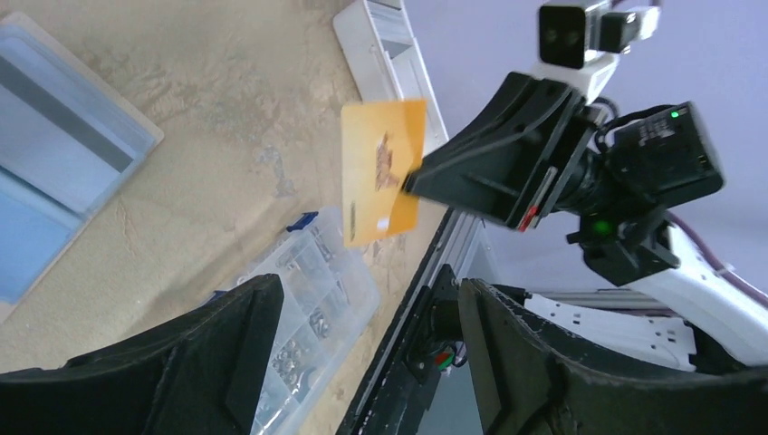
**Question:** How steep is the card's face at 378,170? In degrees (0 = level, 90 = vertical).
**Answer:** 34 degrees

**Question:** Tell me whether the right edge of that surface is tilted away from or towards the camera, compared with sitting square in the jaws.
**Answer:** away from the camera

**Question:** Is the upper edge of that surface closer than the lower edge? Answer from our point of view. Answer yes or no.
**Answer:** yes

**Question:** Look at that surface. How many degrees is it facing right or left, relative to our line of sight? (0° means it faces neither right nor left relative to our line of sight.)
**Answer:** 34 degrees right

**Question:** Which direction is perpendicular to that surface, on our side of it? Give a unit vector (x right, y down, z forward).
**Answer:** (0.54, 0.40, -0.74)

